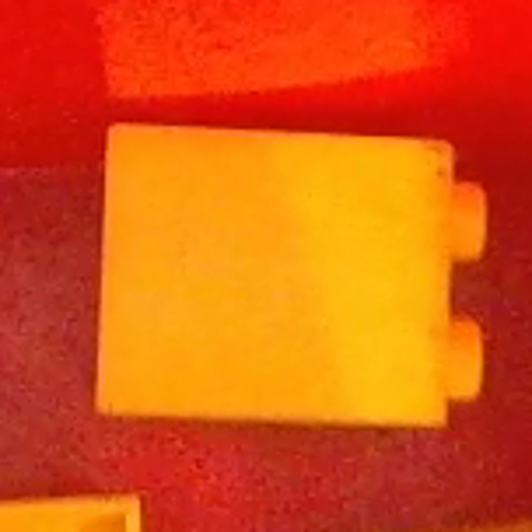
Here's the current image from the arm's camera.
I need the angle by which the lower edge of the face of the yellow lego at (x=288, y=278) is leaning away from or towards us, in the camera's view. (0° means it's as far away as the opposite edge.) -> Towards by 6°.
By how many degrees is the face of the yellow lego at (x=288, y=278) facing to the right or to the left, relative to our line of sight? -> Right by 5°.
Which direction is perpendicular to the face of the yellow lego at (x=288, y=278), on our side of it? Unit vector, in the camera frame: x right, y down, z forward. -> x=0.07, y=-0.11, z=-0.99
